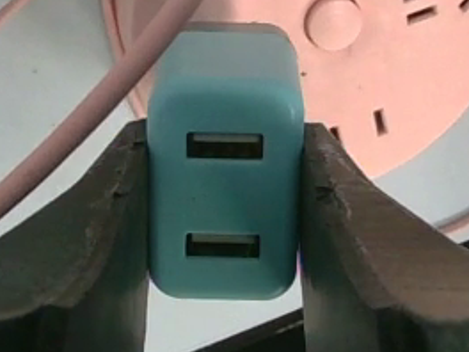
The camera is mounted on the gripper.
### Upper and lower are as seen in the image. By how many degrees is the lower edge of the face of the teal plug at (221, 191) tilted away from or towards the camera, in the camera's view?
17 degrees away

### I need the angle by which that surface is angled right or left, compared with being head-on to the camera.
3 degrees left

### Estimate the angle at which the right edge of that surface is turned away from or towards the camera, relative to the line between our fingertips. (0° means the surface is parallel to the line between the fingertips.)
1 degree towards

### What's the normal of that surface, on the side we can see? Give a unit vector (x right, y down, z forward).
x=-0.03, y=0.27, z=-0.96

